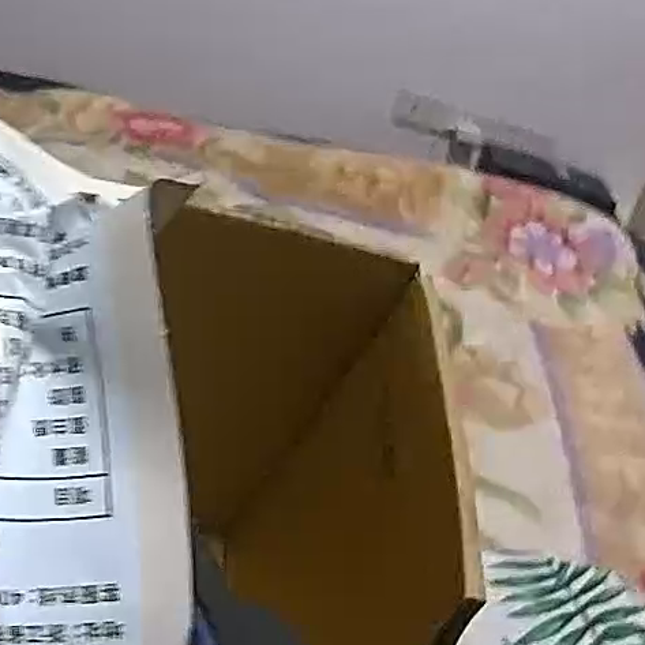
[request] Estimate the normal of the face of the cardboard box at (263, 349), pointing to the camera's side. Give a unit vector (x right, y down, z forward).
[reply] x=0.02, y=0.58, z=-0.82
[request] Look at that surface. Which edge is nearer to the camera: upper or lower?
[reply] upper
